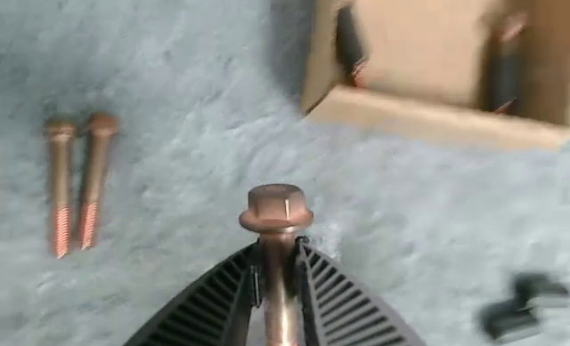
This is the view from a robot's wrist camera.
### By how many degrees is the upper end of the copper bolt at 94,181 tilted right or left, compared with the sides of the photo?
8° right

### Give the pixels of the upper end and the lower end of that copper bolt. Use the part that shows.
103,112 and 84,249

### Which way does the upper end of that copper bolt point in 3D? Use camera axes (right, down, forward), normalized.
(0.15, -0.99, 0.02)

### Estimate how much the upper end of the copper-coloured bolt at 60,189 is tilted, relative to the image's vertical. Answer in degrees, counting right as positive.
-1

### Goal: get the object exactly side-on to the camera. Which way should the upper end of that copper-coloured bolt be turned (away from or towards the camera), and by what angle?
turn it 2° away from the camera

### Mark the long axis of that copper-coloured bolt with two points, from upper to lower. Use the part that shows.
59,120 and 61,258

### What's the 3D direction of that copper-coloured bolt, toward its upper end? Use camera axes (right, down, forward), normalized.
(0.01, -1.00, 0.00)

